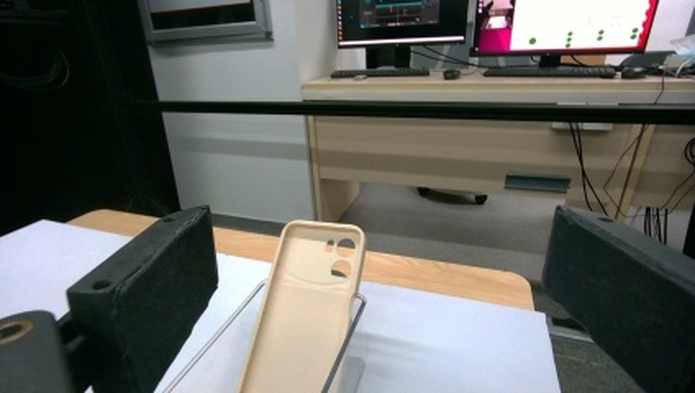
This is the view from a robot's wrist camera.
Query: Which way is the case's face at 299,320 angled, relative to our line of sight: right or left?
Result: Left.
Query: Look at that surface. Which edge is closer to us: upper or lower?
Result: The lower edge.
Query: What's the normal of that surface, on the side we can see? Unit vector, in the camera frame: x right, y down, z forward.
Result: x=-0.20, y=-0.50, z=-0.84
